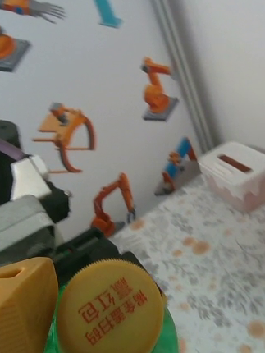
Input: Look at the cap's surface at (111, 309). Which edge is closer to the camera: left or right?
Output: Left.
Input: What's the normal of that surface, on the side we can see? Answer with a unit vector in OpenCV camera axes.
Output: [0.22, -0.30, -0.93]
